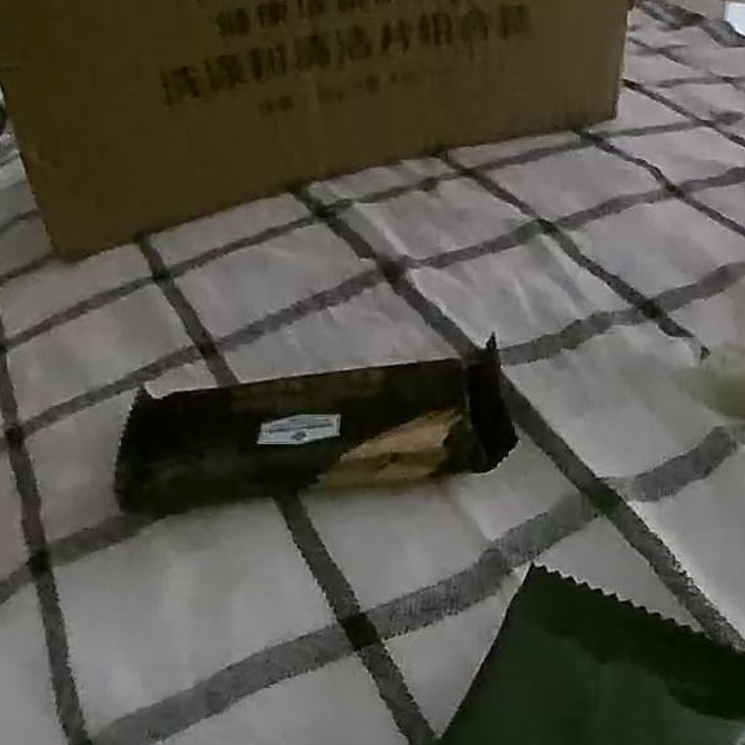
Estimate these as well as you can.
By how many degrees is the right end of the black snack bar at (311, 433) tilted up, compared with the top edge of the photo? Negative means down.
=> 8
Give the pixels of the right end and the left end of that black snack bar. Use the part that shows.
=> (512, 407) and (111, 466)
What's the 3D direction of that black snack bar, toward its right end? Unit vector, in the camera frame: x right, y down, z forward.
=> (0.99, -0.12, -0.02)
